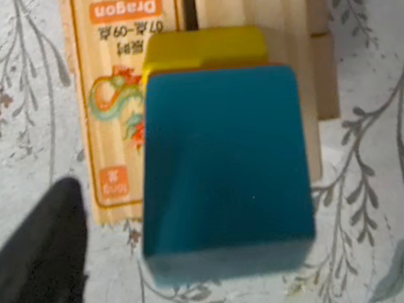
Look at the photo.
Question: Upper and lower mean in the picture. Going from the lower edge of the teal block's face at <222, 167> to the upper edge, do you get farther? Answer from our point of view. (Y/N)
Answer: Y

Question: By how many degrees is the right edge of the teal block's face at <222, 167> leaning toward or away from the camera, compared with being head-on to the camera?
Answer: Toward the camera by 5°

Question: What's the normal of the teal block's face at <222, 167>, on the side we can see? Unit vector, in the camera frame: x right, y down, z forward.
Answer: x=-0.12, y=-0.27, z=-0.95

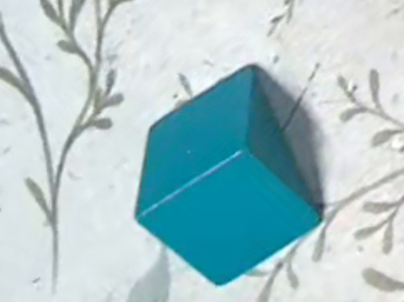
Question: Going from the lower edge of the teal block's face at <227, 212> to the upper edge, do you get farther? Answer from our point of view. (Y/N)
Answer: N

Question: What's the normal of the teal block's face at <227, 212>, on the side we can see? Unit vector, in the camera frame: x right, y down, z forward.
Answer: x=-0.04, y=0.66, z=-0.75

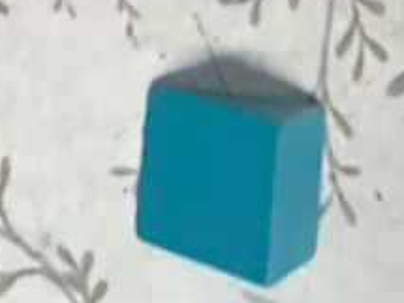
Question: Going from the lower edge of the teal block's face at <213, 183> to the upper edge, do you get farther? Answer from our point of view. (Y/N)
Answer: N

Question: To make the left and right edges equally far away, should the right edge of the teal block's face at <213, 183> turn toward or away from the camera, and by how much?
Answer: Turn it away from the camera by 22°

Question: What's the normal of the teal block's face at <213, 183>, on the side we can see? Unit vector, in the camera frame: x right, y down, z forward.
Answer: x=-0.37, y=0.16, z=-0.91

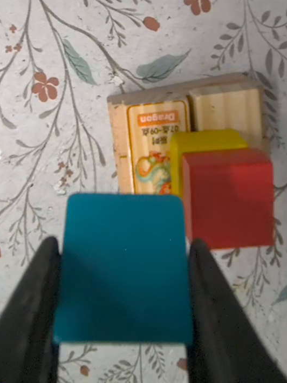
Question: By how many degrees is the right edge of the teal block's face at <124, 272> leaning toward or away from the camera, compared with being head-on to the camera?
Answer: Away from the camera by 1°

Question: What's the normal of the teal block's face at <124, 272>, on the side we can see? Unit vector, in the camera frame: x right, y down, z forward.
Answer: x=0.06, y=-0.16, z=-0.98

